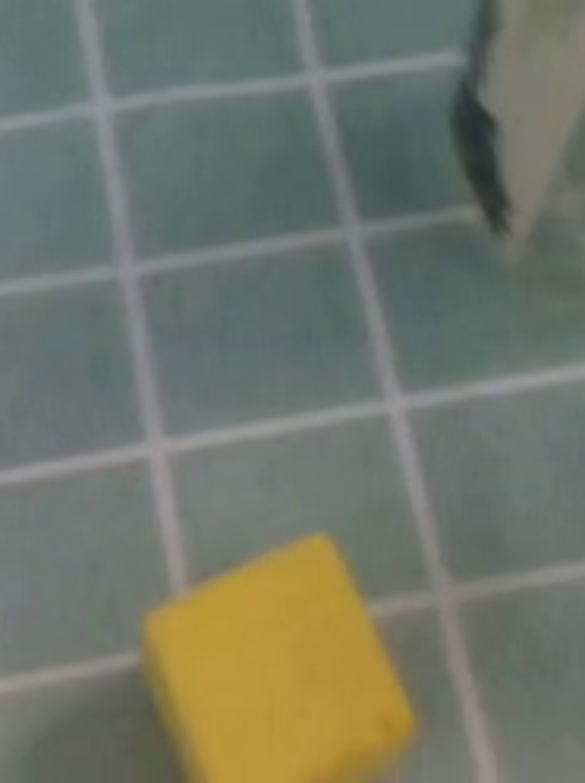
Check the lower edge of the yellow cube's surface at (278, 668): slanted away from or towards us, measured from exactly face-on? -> towards
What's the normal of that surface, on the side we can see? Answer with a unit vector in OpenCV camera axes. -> x=0.05, y=-0.34, z=-0.94
